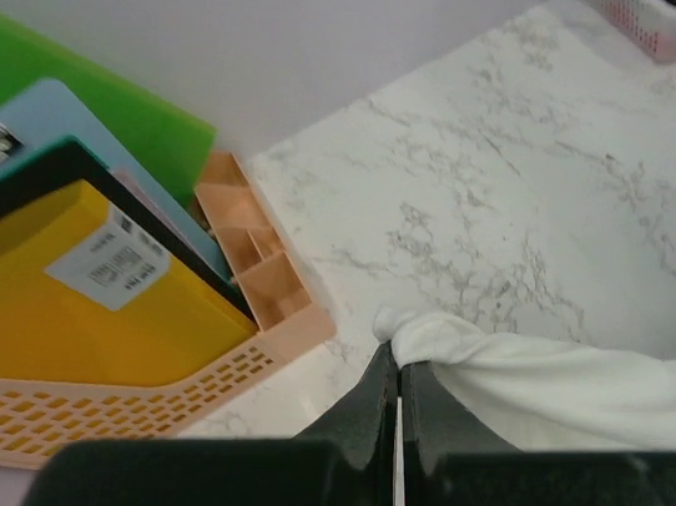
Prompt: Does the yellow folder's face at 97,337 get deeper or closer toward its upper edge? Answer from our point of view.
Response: Closer

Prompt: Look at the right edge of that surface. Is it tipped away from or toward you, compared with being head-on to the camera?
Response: Away

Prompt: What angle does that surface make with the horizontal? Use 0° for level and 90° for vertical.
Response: 90 degrees

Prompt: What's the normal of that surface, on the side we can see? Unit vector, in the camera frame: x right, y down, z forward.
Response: (0.50, 0.65, -0.57)

